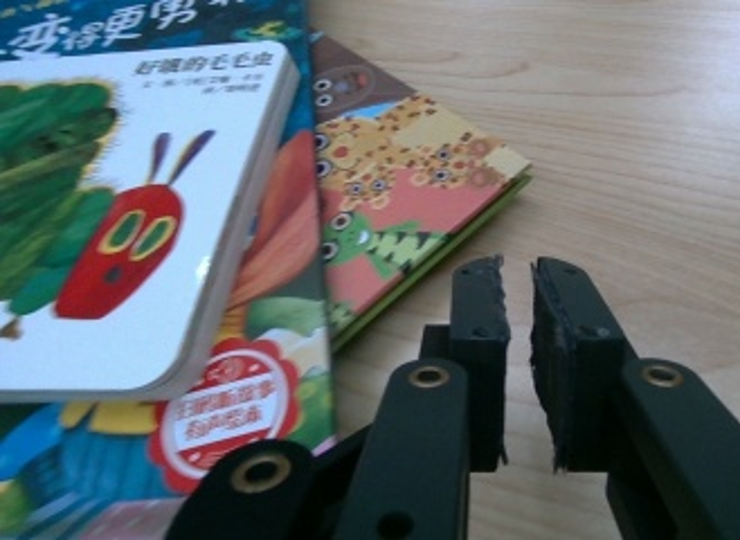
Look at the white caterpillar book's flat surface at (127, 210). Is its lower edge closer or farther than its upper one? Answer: closer
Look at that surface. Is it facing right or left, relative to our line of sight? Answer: left
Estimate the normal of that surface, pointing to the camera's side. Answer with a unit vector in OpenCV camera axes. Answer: x=-0.28, y=-0.50, z=-0.82
